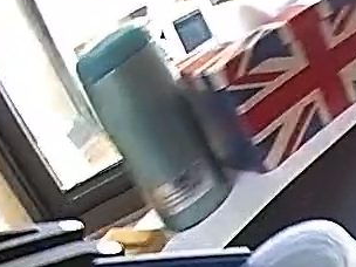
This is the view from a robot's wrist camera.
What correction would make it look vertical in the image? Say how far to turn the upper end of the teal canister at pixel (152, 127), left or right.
turn it right by 26 degrees
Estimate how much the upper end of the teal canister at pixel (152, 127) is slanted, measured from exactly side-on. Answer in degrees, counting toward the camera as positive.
14
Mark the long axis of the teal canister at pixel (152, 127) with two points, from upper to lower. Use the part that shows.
(109, 33) and (201, 219)
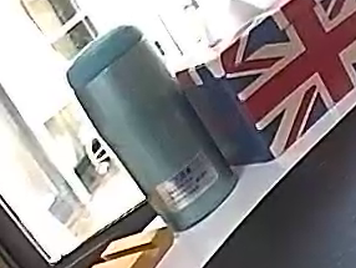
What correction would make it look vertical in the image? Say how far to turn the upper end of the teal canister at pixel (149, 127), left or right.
turn it right by 35 degrees
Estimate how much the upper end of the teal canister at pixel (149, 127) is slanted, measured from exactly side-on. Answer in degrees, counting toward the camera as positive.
10
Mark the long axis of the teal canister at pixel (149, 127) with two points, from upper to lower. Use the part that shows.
(92, 41) and (210, 212)
